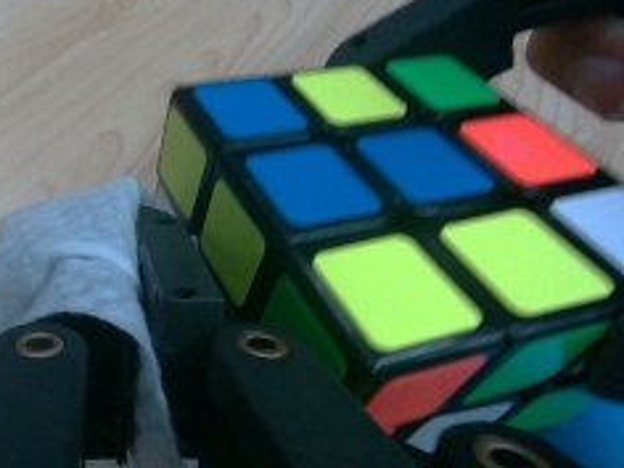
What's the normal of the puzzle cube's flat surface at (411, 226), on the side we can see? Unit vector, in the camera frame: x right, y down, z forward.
[0.25, -0.66, -0.71]
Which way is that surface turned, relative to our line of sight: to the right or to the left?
Right.
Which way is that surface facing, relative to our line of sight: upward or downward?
Up.
